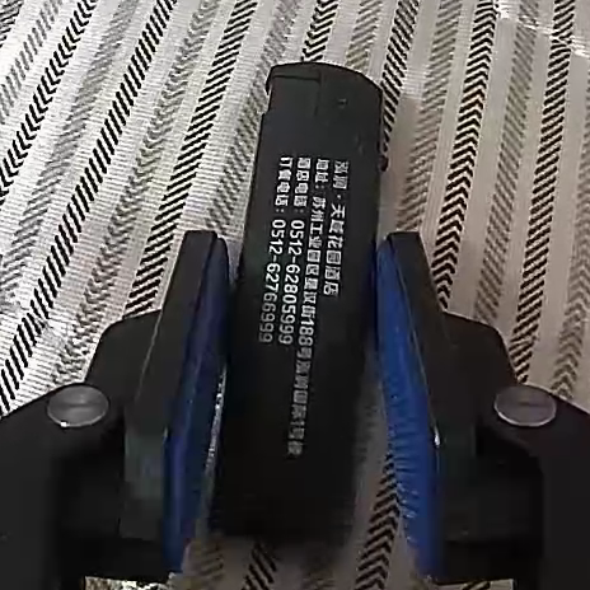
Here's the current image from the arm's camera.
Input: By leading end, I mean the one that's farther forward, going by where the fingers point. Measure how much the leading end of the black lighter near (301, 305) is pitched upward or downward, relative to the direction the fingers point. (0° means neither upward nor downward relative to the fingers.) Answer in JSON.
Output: {"direction": "up", "degrees": 43}
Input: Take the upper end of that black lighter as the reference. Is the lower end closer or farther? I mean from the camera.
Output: closer
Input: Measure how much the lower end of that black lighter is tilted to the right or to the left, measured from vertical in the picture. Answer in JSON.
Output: {"direction": "left", "degrees": 7}
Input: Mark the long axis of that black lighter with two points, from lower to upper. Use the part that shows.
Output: (271, 543) and (330, 64)
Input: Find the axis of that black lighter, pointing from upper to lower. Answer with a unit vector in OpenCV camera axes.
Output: [-0.12, 0.96, -0.27]
